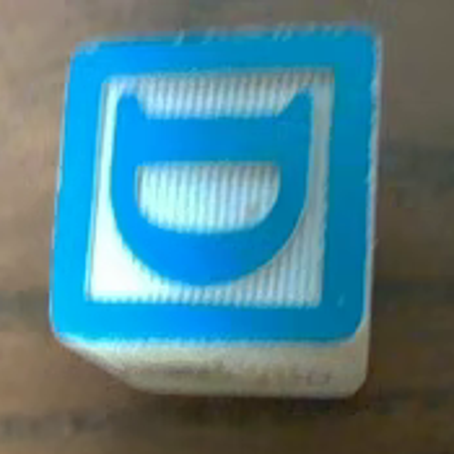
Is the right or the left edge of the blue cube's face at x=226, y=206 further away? Left.
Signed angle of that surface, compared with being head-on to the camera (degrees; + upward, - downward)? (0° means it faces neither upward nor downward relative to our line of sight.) 22
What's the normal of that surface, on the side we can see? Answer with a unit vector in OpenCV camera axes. [-0.18, -0.35, -0.92]
